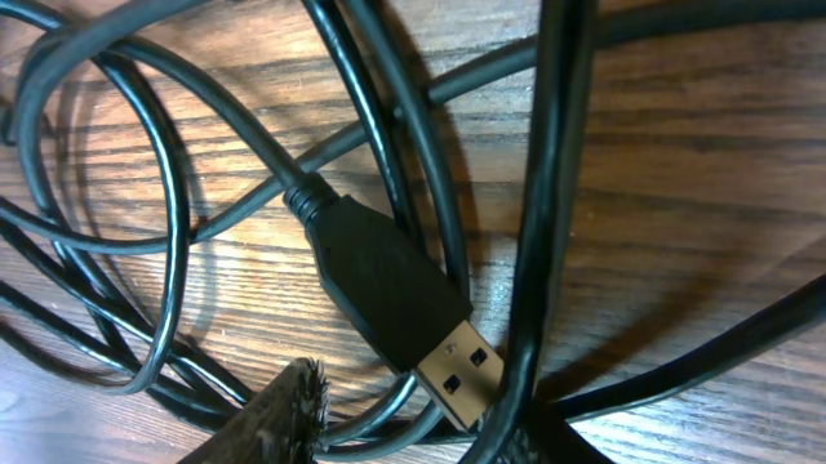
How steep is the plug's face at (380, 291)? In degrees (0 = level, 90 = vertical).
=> 47 deg
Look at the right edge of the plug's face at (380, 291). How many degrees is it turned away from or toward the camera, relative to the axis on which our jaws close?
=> Away from the camera by 4 deg
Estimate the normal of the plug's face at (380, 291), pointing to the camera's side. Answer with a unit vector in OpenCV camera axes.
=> [0.07, -0.19, -0.98]
